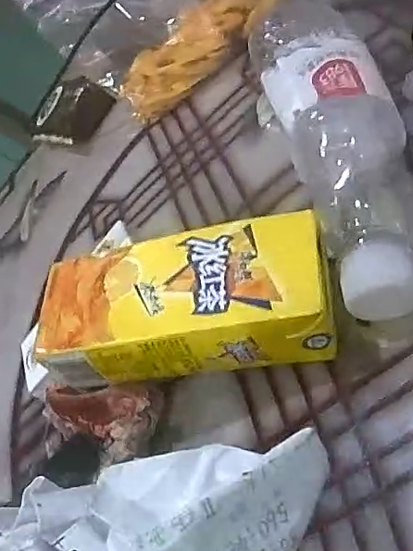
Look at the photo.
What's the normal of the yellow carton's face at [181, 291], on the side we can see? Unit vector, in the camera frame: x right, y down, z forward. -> [-0.36, -0.57, -0.74]
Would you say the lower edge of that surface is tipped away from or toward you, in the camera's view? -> toward
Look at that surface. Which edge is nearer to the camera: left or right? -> right
